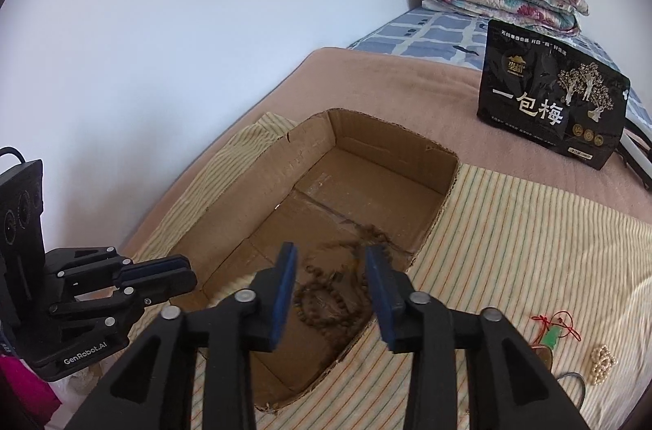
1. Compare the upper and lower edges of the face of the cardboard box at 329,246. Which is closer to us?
Lower.
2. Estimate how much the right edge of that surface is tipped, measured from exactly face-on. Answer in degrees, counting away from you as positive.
-13
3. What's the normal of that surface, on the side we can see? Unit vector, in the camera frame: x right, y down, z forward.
x=-0.22, y=-0.52, z=-0.83
